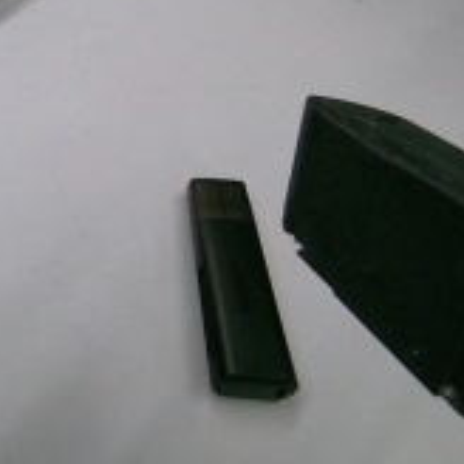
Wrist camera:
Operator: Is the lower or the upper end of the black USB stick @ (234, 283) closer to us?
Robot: the lower end
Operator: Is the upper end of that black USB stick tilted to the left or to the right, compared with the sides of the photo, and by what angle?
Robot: 11 deg to the left
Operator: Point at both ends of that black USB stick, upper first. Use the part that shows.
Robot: (213, 176) and (258, 401)
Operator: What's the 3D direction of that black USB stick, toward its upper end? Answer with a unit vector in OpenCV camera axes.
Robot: (-0.14, -0.79, 0.59)
